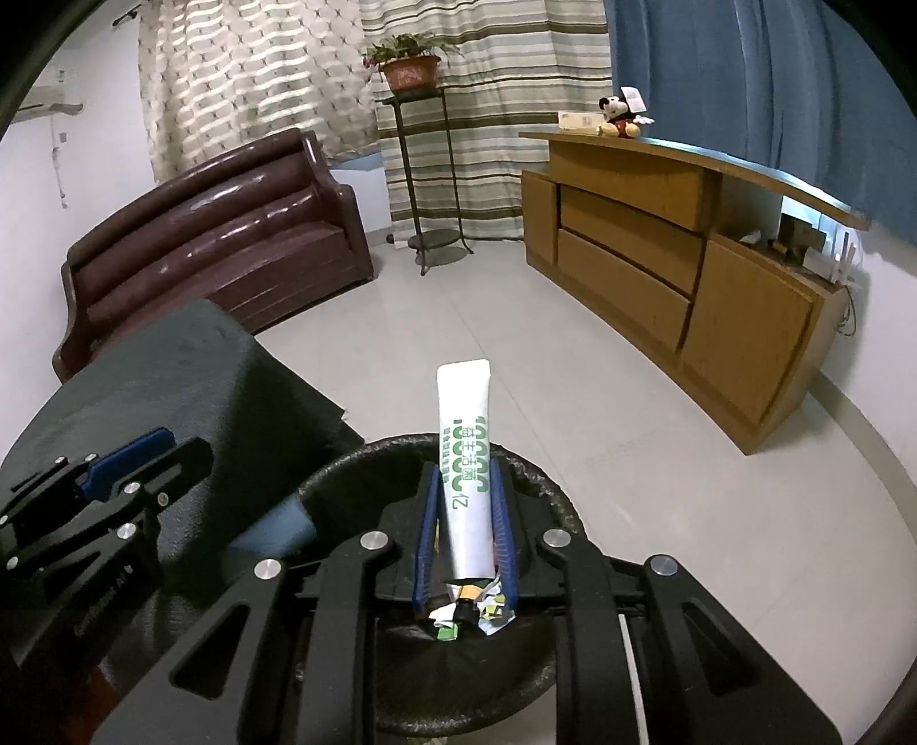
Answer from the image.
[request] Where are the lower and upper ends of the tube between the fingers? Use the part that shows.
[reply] (472,582) and (459,360)
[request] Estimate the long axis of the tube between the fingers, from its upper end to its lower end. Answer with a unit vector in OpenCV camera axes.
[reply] [0.04, 0.74, -0.67]
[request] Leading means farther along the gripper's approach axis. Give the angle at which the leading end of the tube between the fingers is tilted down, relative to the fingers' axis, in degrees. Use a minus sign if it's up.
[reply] -35
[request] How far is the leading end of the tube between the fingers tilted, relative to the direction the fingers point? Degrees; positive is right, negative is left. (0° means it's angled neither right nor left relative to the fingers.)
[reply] -3
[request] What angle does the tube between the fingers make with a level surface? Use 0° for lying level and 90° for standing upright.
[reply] 8°.
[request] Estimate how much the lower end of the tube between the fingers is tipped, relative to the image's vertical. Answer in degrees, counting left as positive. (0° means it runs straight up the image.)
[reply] -3
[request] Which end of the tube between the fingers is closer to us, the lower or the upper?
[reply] Lower.
